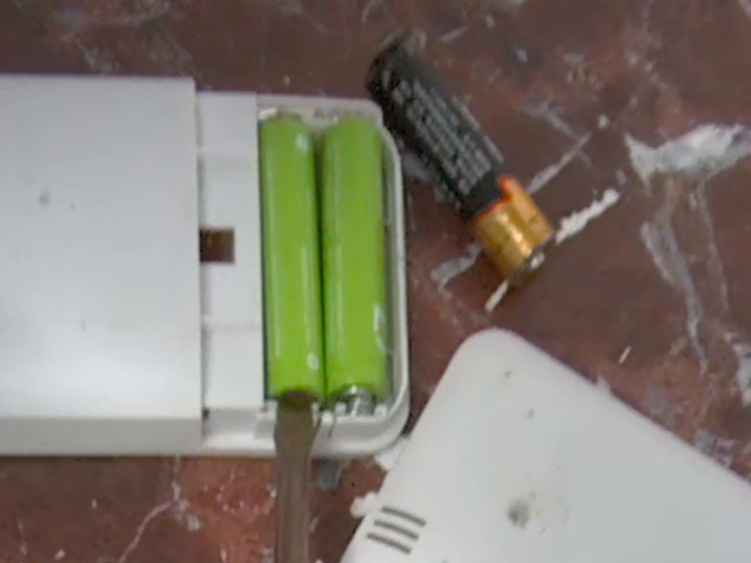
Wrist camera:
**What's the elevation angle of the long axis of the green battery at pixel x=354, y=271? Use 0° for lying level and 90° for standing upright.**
0°

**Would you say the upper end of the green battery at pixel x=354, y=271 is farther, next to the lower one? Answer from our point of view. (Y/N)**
Y

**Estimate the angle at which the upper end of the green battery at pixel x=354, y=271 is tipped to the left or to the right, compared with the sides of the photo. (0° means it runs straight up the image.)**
1° left

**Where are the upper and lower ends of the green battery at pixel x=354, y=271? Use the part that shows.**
x=352, y=116 and x=356, y=408

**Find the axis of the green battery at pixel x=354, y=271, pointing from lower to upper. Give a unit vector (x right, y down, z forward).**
(-0.04, -0.85, 0.53)

